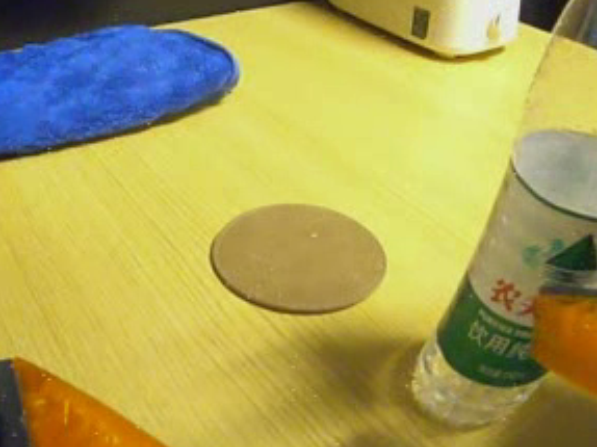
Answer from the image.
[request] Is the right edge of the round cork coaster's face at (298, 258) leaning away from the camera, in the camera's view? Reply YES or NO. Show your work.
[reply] Normal (right, down, forward): x=0.19, y=-0.78, z=-0.60
Result: YES
